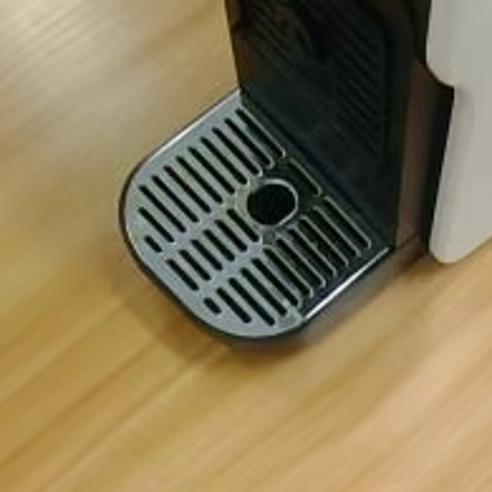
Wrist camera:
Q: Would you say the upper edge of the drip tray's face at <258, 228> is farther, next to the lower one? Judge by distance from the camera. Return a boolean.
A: true
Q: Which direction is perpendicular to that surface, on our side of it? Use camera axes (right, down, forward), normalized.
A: [-0.07, -0.52, -0.85]
